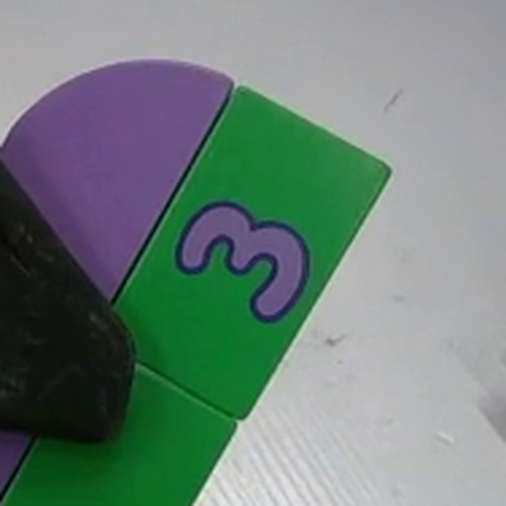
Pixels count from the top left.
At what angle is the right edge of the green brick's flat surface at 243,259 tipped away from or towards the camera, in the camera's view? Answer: Away by 3°.
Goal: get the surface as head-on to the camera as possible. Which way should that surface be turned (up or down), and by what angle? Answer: Turn it down by 2°.
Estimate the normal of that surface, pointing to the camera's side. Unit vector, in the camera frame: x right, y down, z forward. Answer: (0.06, -0.04, -1.00)
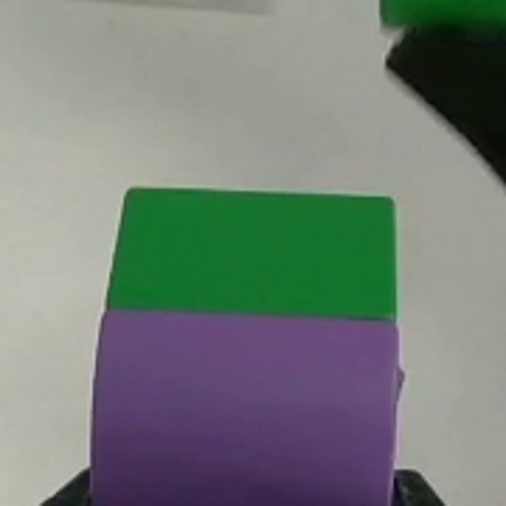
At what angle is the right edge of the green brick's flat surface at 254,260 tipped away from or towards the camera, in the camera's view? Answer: Towards by 1°.
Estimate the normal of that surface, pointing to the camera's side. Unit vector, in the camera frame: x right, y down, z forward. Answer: (-0.01, -0.67, -0.74)
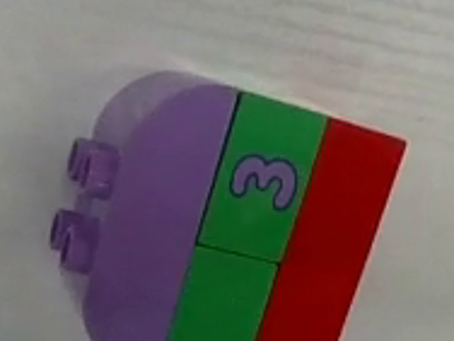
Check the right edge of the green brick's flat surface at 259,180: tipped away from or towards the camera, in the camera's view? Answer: Away.
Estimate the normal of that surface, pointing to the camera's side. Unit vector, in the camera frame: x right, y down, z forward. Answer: (0.33, 0.16, -0.93)
